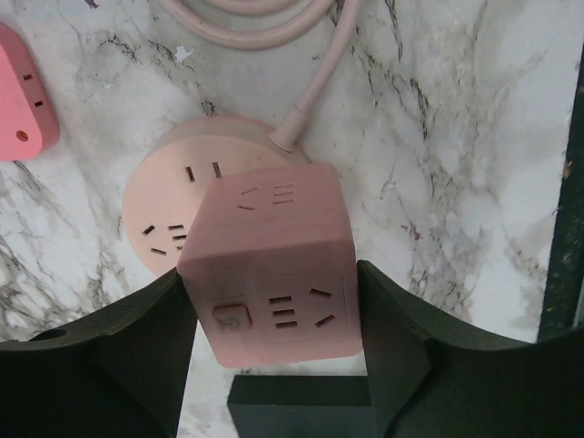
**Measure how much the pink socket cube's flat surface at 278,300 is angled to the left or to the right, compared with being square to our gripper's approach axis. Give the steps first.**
Normal (right, down, forward): [0.01, 0.47, -0.88]
Fingers: [0.00, -0.76, 0.65]
Result: 1° to the right

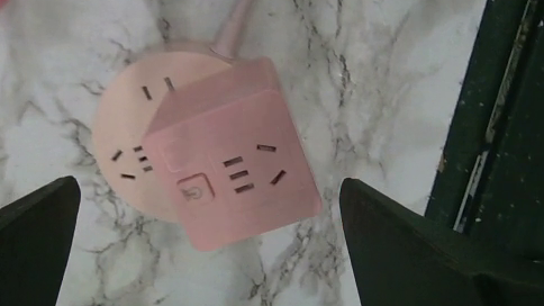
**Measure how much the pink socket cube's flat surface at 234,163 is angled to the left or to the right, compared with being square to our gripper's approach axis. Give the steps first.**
Normal (right, down, forward): [0.07, 0.37, -0.93]
Fingers: [-0.06, -0.80, 0.60]
Result: 2° to the left

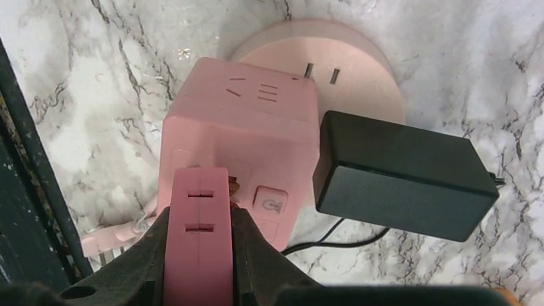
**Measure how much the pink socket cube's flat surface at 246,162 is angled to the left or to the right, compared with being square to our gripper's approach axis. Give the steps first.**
Normal (right, down, forward): [-0.03, 0.52, -0.85]
Fingers: [-0.08, -0.75, 0.66]
Result: 7° to the left

